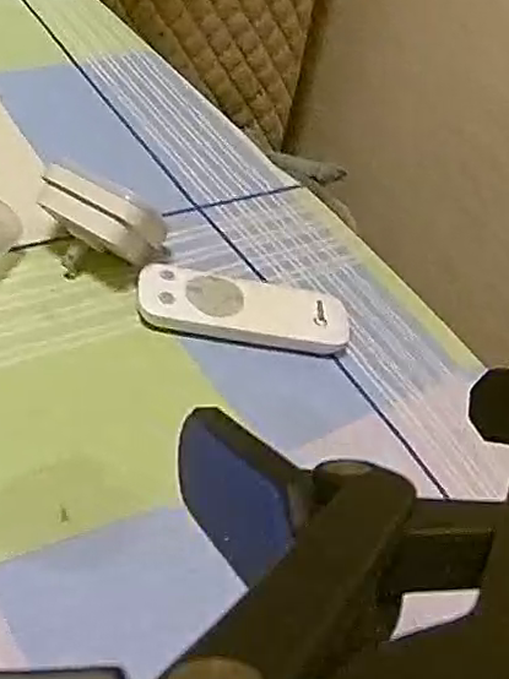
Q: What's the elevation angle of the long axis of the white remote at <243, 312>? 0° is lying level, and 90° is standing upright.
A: 1 degree
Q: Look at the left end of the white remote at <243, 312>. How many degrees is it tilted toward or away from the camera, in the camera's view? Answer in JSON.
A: {"direction": "toward", "degrees": 12}
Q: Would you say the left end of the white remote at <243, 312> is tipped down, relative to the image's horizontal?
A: No
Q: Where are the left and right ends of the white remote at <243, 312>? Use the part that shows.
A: <135, 291> and <352, 332>
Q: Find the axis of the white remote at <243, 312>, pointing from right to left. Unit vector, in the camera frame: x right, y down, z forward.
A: x=-0.96, y=-0.18, z=-0.23
